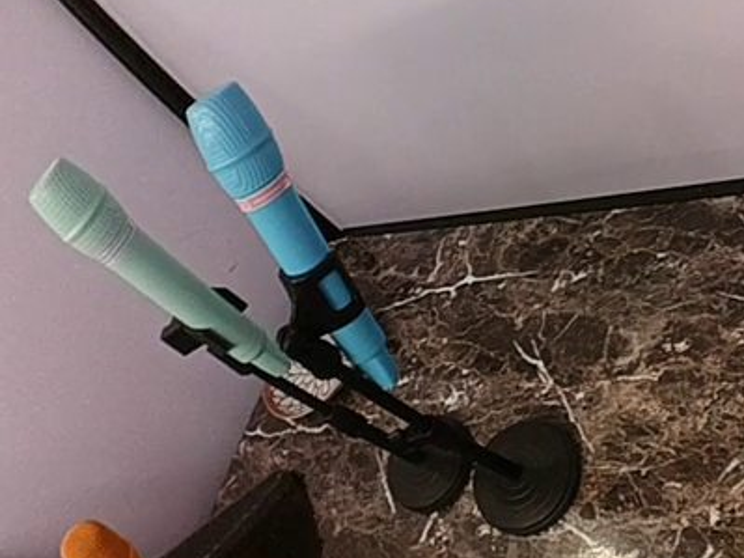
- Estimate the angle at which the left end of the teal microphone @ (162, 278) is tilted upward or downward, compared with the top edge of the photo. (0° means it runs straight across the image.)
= Upward by 38°.
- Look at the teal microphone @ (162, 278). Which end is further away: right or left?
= The right end.
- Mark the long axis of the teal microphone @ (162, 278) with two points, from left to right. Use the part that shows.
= (41, 176) and (289, 369)
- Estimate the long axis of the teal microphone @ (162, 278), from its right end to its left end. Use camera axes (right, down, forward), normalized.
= (-0.62, -0.53, -0.58)
